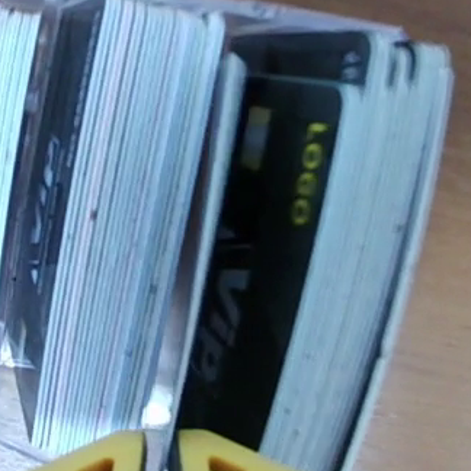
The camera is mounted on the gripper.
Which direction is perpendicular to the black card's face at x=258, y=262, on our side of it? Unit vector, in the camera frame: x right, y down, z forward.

(-0.75, 0.00, -0.66)

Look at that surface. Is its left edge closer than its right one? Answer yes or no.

No

